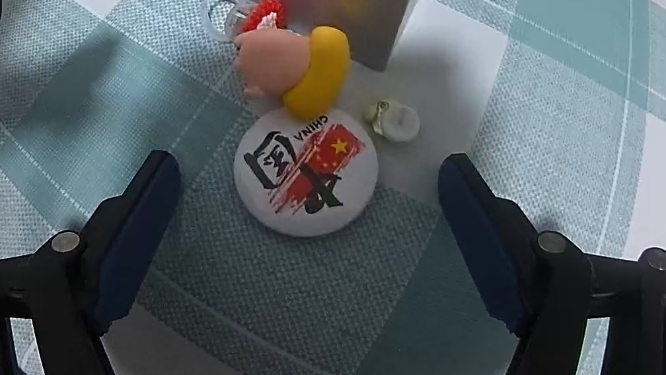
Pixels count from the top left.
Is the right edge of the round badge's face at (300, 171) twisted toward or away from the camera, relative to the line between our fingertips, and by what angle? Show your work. Normal (right, down, forward): (0.02, -0.29, -0.96)
Line between the fingertips: (1.00, -0.01, 0.06)
Result: 2° toward the camera
